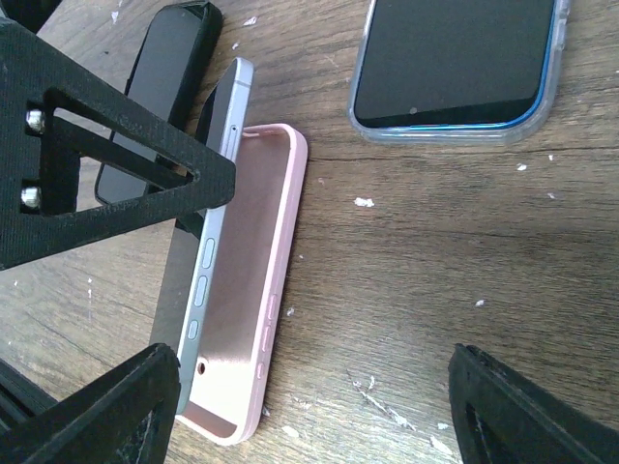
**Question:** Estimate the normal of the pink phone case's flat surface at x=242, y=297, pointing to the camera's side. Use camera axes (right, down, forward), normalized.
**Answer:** (-0.58, -0.18, -0.79)

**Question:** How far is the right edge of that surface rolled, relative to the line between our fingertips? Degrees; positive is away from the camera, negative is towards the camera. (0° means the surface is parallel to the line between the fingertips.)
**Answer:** -35

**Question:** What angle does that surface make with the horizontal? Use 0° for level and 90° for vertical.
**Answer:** 2 degrees.

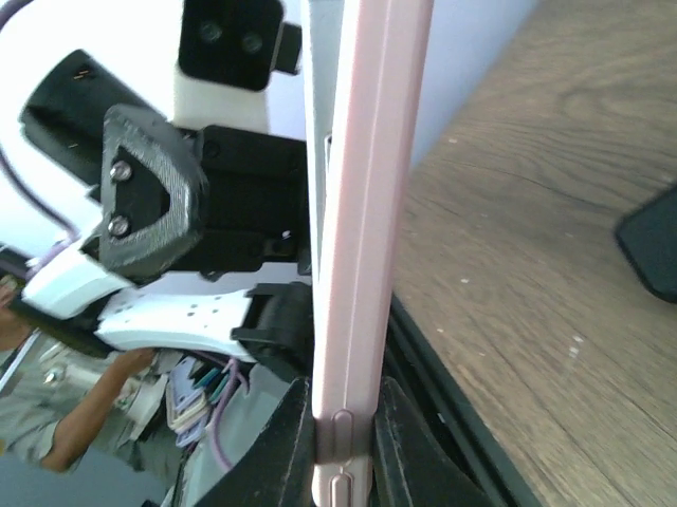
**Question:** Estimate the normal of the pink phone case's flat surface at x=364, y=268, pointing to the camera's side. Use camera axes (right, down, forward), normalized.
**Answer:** (0.06, 0.26, -0.96)

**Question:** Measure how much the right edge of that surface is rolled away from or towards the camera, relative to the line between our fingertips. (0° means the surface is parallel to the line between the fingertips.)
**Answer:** 4 degrees away.

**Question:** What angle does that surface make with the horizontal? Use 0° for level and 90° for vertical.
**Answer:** 81 degrees.

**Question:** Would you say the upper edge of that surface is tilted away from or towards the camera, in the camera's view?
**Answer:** Towards.

